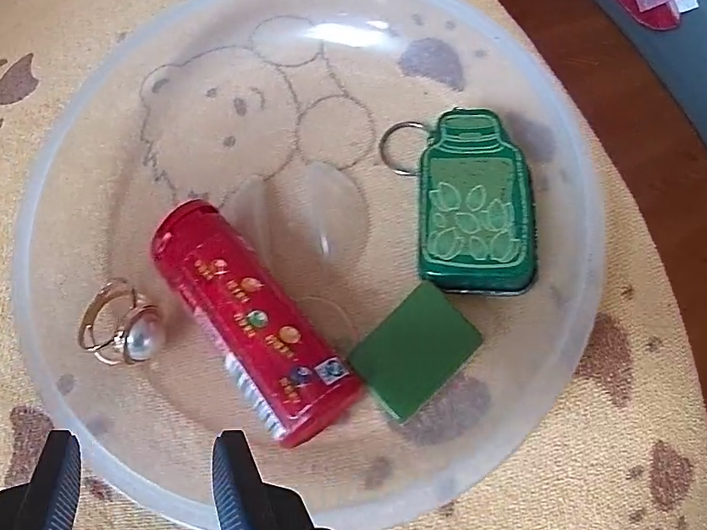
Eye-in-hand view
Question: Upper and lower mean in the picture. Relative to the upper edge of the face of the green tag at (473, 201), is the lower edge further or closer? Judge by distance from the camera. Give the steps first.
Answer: Normal (right, down, forward): x=-0.25, y=-0.33, z=-0.91
Result: Closer

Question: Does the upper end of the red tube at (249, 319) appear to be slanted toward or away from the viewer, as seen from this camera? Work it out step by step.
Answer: Ends: upper (168, 213); lower (327, 426)
Axis, lower to upper (right, down, forward): x=-0.64, y=-0.70, z=0.33
Result: Away

